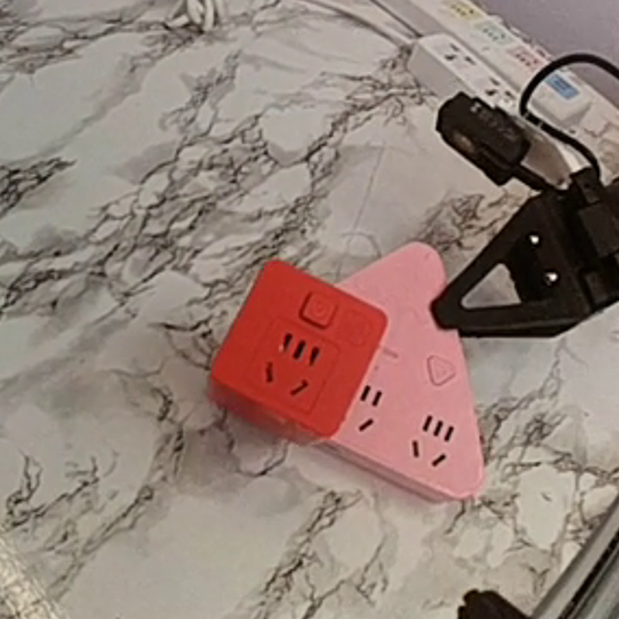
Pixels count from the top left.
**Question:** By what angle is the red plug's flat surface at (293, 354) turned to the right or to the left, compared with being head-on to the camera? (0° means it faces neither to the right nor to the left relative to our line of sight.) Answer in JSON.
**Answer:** {"direction": "right", "degrees": 5}

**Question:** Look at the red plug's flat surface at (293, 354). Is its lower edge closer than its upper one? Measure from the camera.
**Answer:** yep

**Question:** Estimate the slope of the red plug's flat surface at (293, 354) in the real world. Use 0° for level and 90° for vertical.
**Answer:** 25°

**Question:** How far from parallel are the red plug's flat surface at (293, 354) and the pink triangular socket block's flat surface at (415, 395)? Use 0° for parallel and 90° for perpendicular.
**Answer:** 4°

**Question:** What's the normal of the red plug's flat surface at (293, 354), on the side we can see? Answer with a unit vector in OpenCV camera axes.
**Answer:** [0.11, -0.25, -0.96]

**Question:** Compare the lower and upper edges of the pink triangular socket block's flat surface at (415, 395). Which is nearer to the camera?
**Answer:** the lower edge

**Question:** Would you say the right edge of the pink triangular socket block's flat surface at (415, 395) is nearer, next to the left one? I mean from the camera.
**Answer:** nope

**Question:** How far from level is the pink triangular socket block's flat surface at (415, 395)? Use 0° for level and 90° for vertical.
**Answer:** 22°

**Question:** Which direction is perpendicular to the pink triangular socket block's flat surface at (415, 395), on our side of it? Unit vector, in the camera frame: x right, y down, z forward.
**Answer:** [0.17, -0.29, -0.94]

